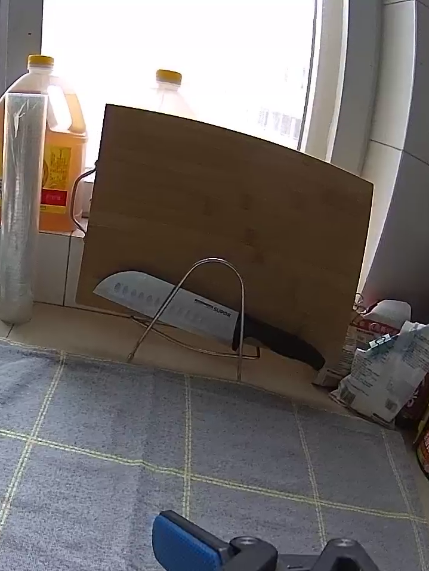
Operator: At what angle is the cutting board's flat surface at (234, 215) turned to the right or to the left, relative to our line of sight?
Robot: 14 degrees to the right
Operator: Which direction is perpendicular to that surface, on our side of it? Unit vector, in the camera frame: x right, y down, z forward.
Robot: x=0.20, y=0.09, z=-0.98
